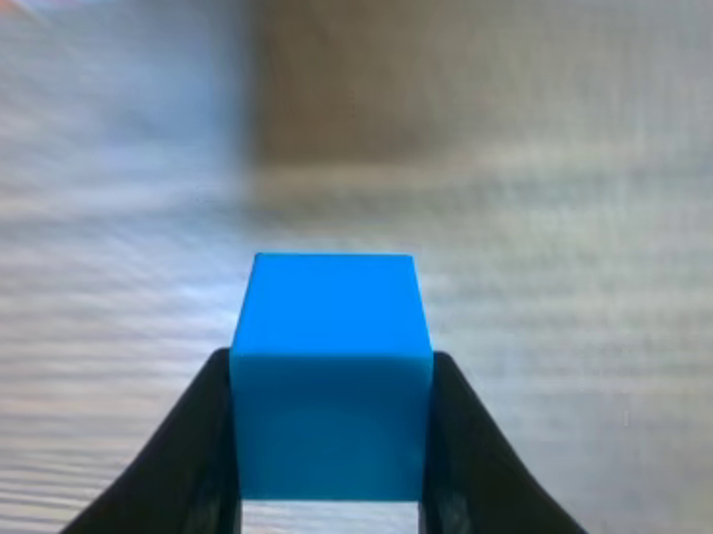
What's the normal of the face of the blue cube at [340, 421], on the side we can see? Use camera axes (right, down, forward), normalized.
x=0.04, y=0.39, z=-0.92
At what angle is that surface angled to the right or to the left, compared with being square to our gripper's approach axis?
1° to the right
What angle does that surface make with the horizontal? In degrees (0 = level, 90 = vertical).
3°
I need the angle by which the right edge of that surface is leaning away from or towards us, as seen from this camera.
1° away from us
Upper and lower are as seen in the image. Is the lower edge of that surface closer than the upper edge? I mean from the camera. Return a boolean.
false
